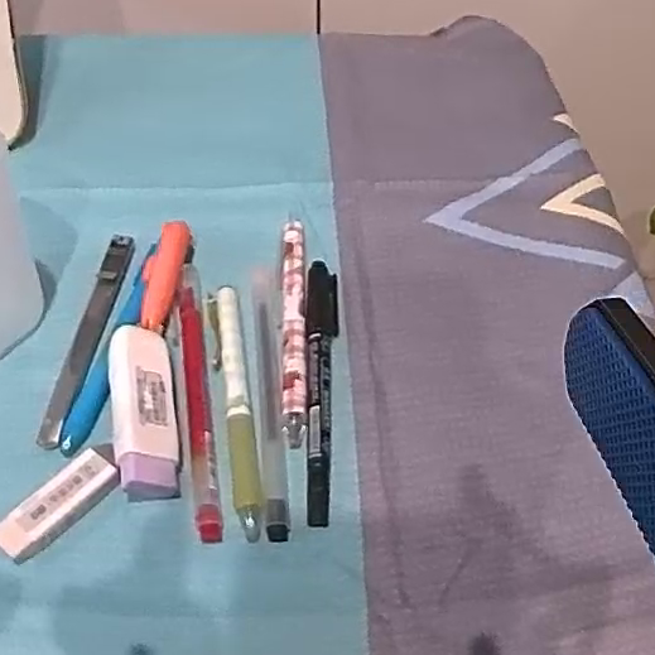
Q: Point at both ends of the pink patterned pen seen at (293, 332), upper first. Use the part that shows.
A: (292, 217) and (293, 447)
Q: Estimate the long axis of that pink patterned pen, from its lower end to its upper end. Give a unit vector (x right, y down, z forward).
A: (-0.04, -0.76, 0.65)
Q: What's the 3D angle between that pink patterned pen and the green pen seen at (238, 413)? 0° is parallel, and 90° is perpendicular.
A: 8°.
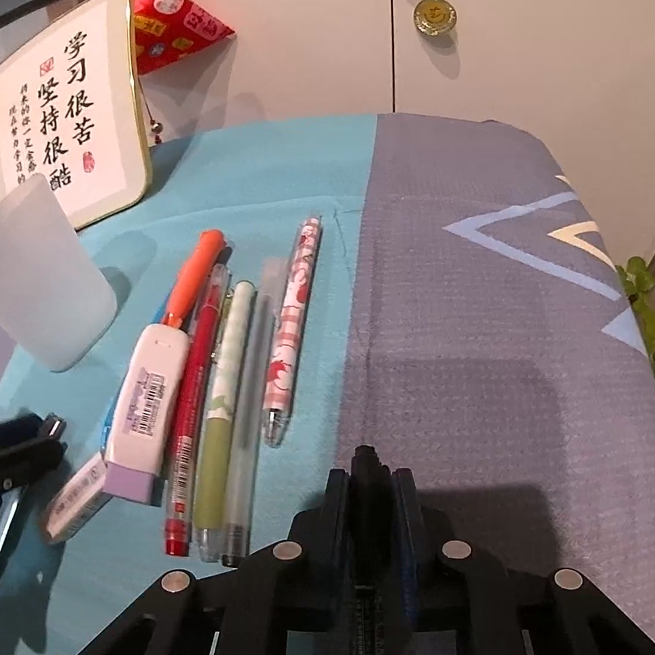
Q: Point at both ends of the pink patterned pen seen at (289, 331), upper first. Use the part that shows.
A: (313, 216) and (272, 446)
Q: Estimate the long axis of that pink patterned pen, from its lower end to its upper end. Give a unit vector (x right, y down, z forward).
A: (0.09, -0.79, 0.61)
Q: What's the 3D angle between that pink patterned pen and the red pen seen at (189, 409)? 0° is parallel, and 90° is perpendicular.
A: 5°.
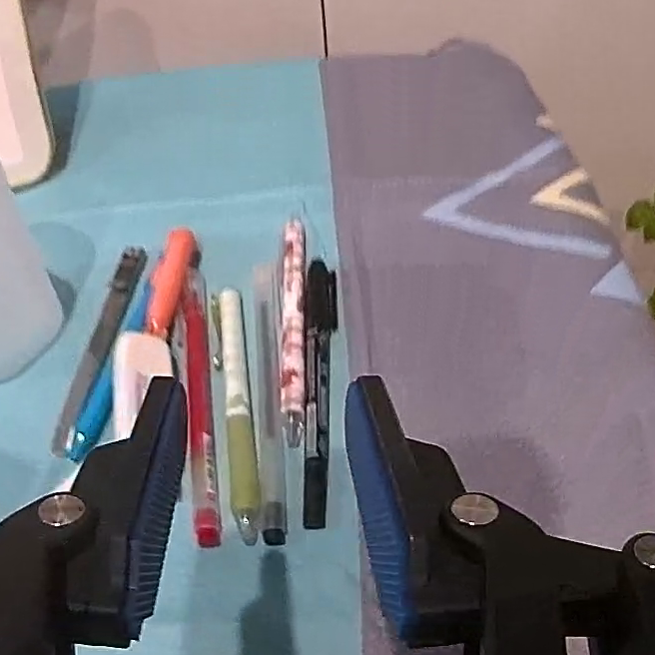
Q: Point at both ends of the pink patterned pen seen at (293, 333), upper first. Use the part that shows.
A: (293, 218) and (292, 447)
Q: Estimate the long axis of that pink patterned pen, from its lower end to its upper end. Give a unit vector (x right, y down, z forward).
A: (-0.04, -0.78, 0.63)
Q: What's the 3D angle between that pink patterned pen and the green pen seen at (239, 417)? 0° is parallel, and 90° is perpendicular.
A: 7°.
